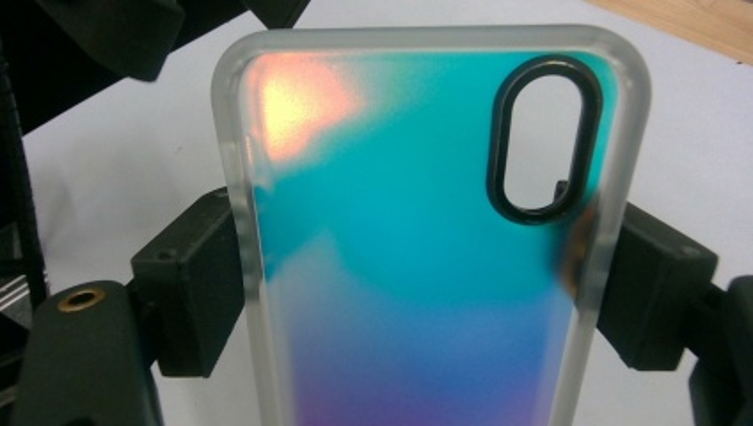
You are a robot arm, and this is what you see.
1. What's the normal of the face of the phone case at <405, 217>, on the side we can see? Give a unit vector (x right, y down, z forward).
(-0.06, 0.34, -0.94)
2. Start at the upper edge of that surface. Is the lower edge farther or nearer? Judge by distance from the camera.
farther
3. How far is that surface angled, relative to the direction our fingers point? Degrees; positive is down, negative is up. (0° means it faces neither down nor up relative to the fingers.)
3
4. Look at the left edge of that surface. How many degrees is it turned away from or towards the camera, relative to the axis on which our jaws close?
4° away
